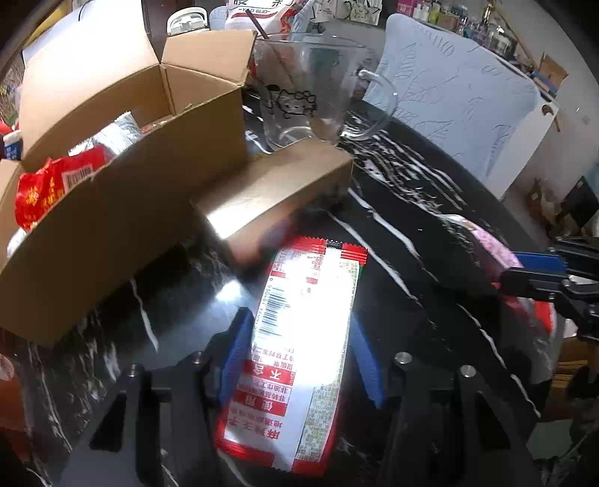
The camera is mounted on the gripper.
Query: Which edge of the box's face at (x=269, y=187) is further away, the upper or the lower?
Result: upper
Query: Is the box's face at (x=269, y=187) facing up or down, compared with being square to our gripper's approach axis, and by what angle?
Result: 45 degrees up
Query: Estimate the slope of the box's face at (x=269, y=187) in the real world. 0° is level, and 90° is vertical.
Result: 1 degree
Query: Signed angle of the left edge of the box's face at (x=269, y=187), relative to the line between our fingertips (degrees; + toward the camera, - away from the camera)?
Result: 1
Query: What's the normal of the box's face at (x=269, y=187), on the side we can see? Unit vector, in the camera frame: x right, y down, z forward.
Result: [0.03, -0.53, -0.85]
